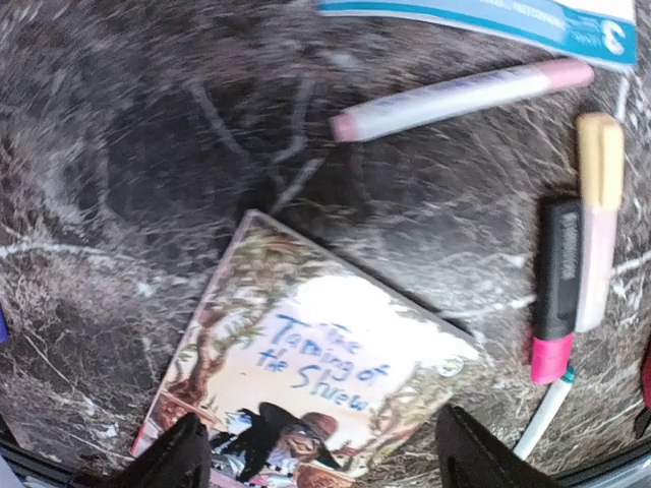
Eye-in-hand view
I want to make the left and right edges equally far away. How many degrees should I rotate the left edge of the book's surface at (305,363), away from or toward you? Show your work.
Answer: Normal (right, down, forward): x=-0.02, y=0.25, z=-0.97
Result: turn it toward me by 5 degrees
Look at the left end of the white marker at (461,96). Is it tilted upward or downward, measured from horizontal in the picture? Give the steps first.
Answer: Ends: left (333,134); right (592,70)
Result: downward
